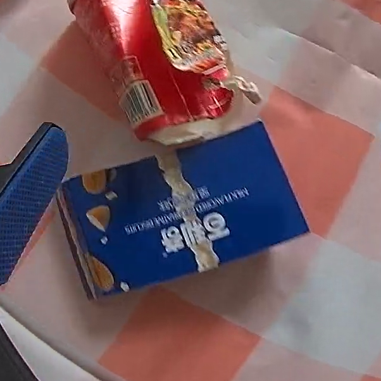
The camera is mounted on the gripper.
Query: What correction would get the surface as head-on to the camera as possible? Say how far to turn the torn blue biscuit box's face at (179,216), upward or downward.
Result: 0 degrees
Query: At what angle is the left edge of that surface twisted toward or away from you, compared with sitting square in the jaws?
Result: 0 degrees
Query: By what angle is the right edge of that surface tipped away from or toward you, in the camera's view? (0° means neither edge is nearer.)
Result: 7 degrees toward
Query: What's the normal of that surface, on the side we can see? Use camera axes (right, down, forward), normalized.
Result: [-0.09, -0.07, -0.99]
